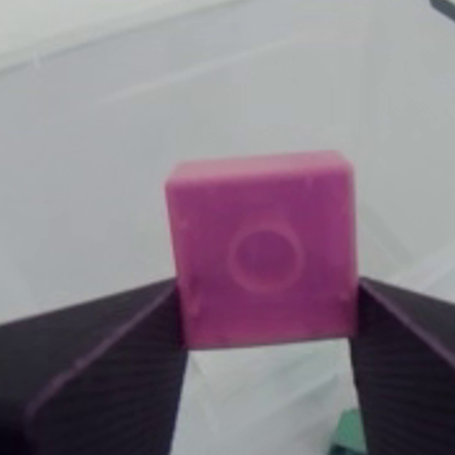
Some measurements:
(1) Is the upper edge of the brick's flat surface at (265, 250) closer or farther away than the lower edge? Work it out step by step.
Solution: Normal (right, down, forward): [-0.06, 0.21, -0.98]
Result: Closer
